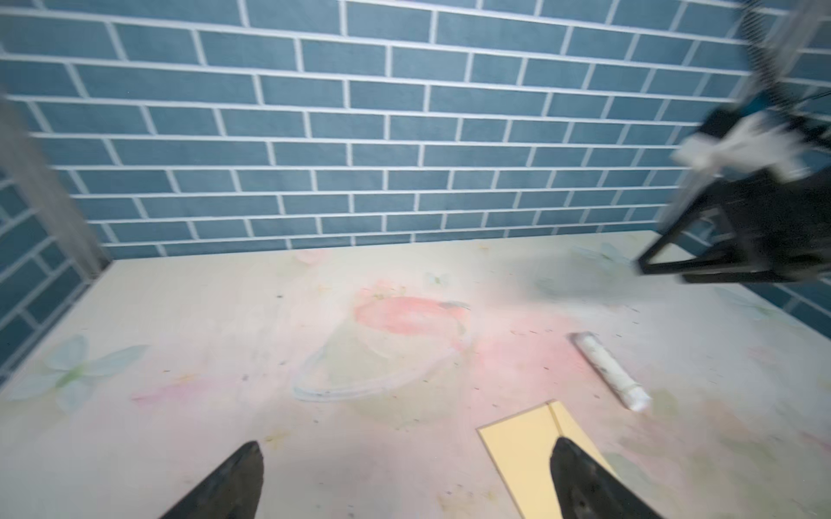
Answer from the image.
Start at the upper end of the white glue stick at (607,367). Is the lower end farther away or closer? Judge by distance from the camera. Closer.
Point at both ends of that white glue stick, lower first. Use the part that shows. (643,410) and (576,330)
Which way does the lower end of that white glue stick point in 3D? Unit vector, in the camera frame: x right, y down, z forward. (0.20, 0.52, -0.83)
